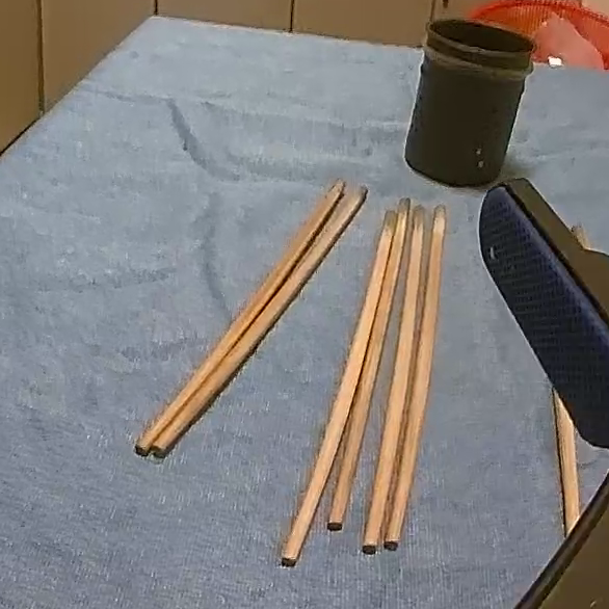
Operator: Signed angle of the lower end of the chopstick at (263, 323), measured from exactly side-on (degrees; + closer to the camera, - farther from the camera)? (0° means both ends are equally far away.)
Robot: 48
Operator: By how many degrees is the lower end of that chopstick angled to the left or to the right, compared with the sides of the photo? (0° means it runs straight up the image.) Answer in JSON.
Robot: {"direction": "left", "degrees": 38}
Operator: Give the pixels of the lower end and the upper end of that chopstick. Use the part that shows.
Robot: (155, 451) and (362, 187)
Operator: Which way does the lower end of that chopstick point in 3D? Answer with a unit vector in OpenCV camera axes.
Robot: (-0.37, 0.56, -0.74)
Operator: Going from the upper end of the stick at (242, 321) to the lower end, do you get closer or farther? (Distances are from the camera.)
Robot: Closer
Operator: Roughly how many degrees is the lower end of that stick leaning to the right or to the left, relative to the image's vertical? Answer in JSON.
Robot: {"direction": "left", "degrees": 38}
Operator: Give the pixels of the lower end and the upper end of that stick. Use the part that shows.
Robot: (135, 451) and (342, 182)
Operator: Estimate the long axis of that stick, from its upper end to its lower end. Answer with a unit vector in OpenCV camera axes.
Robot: (-0.34, 0.57, -0.75)
